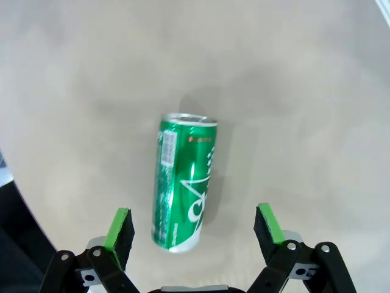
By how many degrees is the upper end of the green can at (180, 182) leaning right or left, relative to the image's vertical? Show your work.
Ends: upper (187, 113); lower (173, 252)
Result: right by 6°
